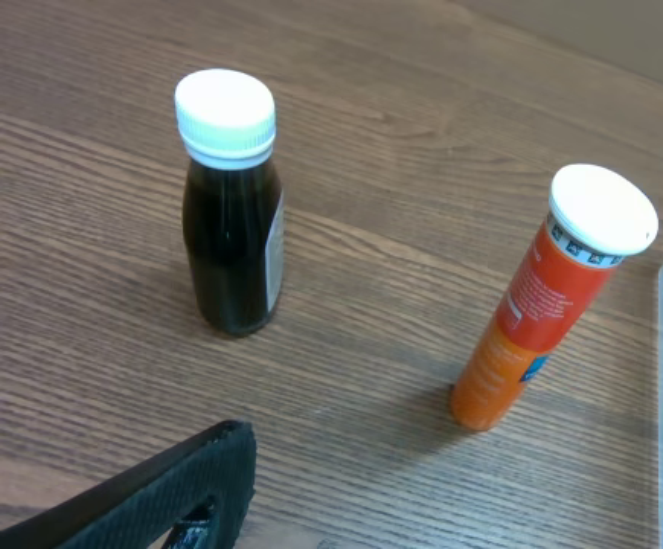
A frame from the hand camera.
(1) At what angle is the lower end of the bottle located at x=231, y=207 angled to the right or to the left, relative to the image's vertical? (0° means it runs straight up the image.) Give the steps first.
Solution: Ends: lower x=243, y=334; upper x=218, y=69
Result: 6 degrees to the right.
